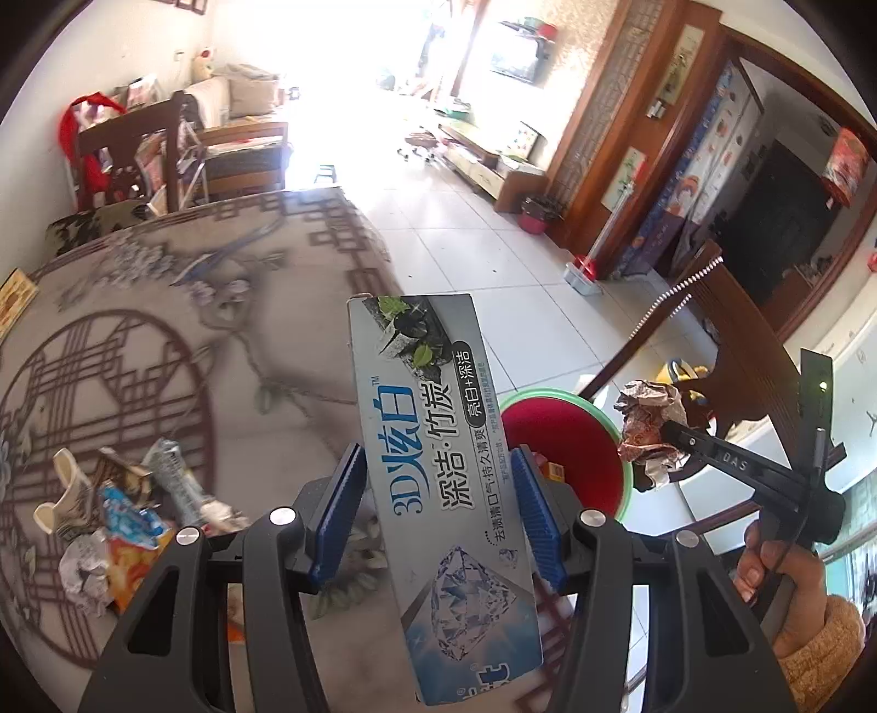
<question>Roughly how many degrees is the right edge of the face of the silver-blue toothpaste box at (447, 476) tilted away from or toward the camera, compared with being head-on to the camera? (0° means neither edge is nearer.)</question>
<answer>away by 18°</answer>
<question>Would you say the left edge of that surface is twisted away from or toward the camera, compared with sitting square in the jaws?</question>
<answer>toward</answer>
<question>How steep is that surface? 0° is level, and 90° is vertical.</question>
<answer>15°</answer>
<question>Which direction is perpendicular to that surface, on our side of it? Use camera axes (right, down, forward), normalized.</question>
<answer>x=0.28, y=-0.38, z=-0.88</answer>
